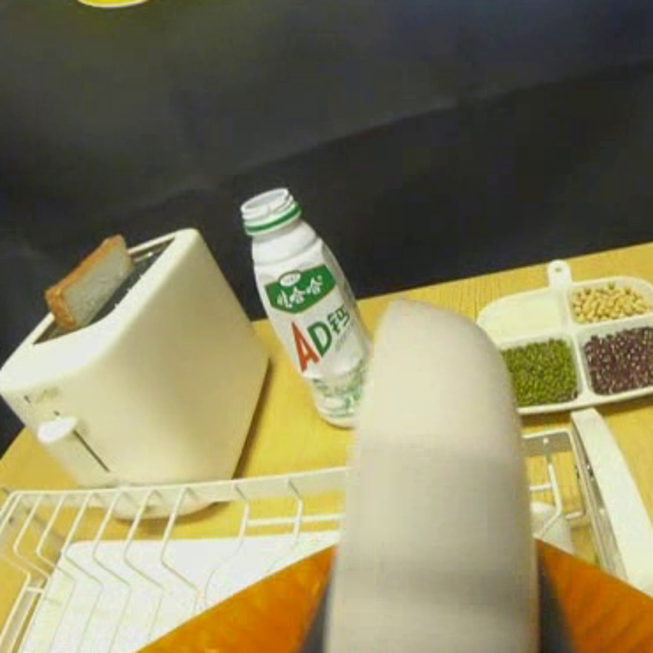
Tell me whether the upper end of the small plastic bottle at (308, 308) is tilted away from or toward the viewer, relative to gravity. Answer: away
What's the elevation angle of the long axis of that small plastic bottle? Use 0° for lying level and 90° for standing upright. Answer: 77°
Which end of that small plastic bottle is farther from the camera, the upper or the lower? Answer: the lower end
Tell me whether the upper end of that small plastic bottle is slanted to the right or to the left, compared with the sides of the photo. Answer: left
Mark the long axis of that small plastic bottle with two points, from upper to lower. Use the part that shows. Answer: (264, 192) and (357, 423)
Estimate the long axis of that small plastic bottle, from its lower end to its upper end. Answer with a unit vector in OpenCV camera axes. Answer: x=-0.32, y=-0.90, z=-0.29
